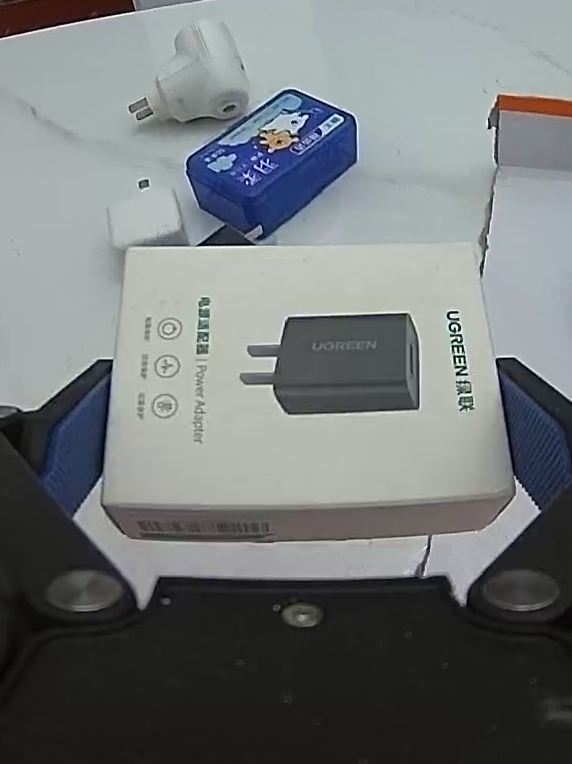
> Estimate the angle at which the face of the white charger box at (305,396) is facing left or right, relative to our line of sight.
2° right.
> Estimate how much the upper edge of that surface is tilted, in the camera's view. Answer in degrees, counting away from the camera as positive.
26
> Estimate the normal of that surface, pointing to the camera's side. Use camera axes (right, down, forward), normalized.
(0.01, -0.45, -0.89)
